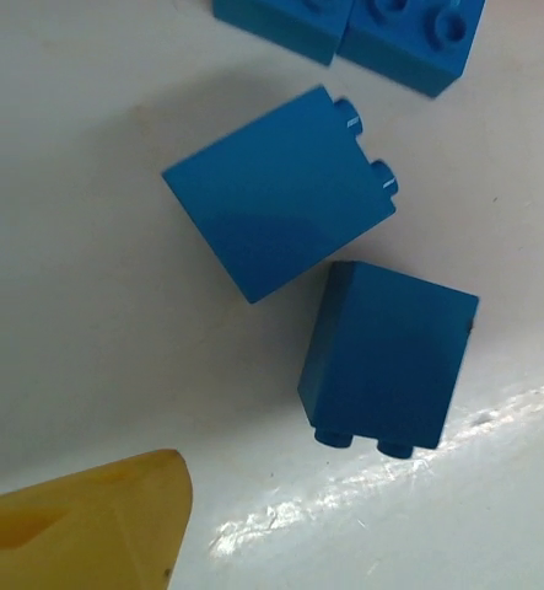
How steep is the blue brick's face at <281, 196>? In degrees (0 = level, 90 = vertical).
1°.
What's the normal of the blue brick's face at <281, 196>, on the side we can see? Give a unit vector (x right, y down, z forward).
x=0.02, y=0.07, z=-1.00
